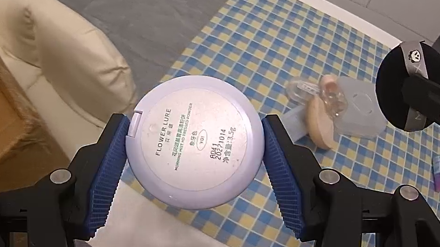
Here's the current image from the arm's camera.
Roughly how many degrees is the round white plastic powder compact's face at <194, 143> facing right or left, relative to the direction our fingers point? 0 degrees
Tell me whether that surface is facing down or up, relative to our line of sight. Up
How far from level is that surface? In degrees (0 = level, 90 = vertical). 14 degrees
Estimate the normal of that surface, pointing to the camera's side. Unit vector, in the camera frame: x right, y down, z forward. (0.10, -0.22, -0.97)
